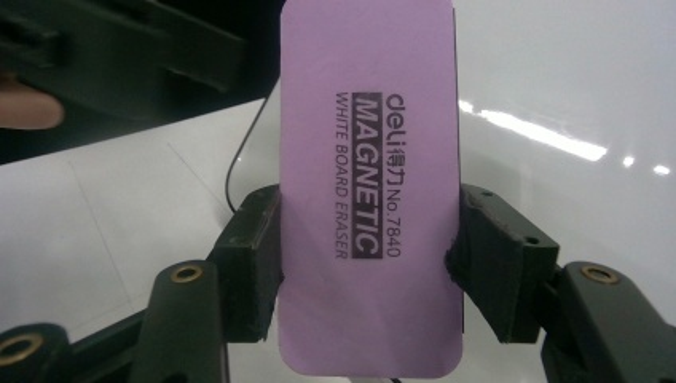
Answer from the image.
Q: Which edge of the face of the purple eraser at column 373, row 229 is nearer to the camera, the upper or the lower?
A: Upper.
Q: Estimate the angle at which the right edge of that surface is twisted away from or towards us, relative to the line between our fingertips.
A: Towards by 5 degrees.
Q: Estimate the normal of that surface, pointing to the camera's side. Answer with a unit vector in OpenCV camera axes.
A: x=-0.08, y=0.09, z=-0.99
